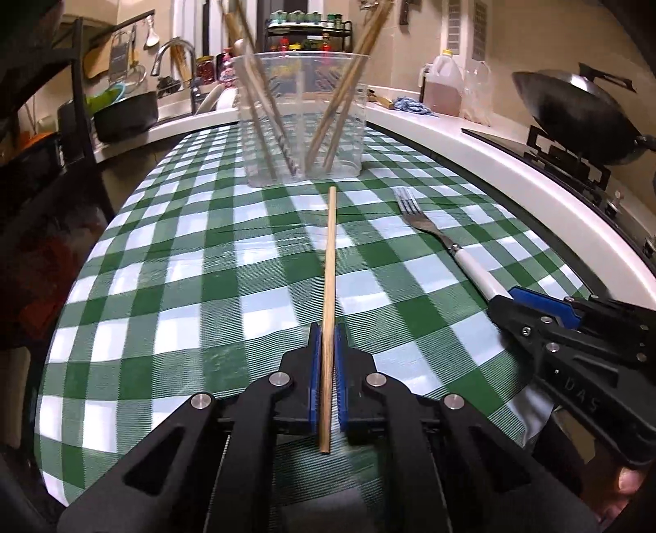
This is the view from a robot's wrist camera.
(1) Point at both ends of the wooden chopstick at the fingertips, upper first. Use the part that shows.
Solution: (332, 186) and (324, 453)
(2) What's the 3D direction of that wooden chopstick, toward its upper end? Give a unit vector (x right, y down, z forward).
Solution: [0.03, -0.66, 0.75]
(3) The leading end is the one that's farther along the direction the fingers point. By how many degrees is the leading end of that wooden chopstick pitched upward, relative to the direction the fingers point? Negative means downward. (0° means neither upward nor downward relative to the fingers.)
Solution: 26
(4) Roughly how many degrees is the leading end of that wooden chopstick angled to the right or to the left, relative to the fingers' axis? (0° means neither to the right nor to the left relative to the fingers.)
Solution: To the right by 2 degrees.
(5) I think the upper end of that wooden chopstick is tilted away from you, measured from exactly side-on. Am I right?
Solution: Yes.
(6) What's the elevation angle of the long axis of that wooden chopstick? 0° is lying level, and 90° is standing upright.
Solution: 1 degree.
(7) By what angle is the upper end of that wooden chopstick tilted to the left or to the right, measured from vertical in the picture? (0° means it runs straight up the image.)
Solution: To the right by 2 degrees.
